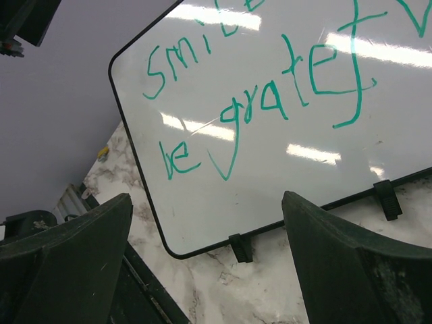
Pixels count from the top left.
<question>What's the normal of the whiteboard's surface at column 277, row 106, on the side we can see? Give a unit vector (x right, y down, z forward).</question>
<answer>[-0.45, -0.02, -0.89]</answer>
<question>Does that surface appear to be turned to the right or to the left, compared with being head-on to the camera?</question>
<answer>To the left</answer>
